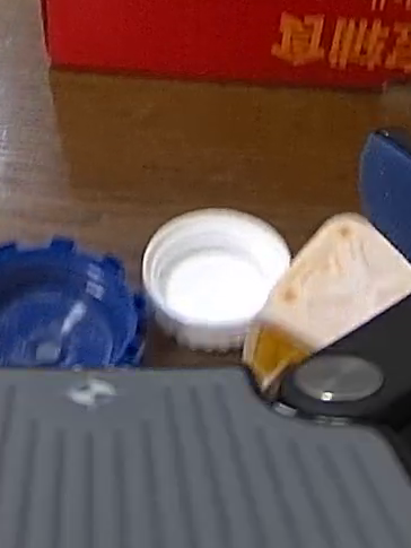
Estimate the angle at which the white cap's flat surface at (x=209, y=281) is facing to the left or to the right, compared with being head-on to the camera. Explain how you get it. Normal (right, down, forward): [0.08, -0.58, -0.81]
Result: To the right by 6 degrees.
